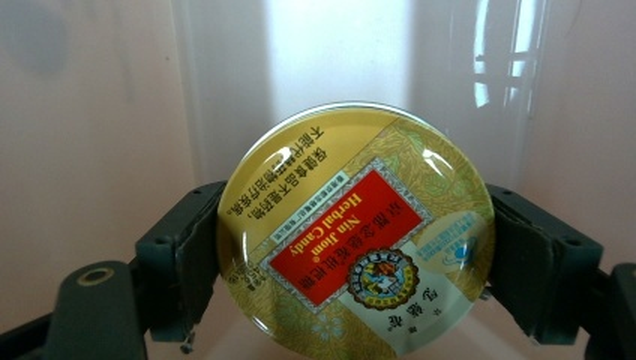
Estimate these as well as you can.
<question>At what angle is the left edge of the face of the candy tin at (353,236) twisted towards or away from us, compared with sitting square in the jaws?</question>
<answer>2 degrees away from us.</answer>
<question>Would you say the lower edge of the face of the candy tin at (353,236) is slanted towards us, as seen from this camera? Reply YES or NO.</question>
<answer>NO</answer>
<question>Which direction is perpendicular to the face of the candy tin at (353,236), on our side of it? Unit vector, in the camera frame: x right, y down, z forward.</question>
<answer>x=-0.03, y=0.23, z=-0.97</answer>
